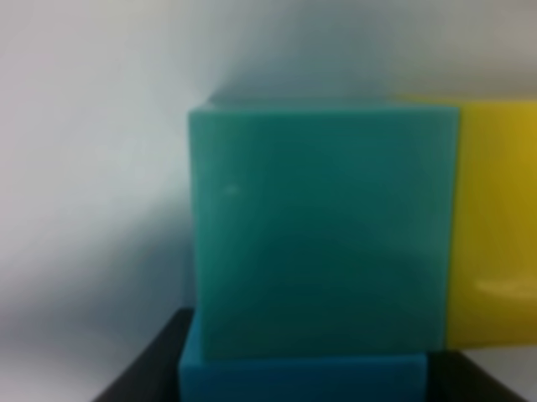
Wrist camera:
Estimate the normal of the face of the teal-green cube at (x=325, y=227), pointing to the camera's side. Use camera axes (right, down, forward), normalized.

x=0.09, y=0.26, z=-0.96

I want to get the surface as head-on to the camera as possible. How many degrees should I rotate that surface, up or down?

Turn it 18° up.

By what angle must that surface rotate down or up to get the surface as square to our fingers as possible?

Turn it 8° down.

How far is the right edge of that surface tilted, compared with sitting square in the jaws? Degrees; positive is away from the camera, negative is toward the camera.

3

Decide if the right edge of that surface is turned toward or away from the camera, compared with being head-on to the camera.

Away.

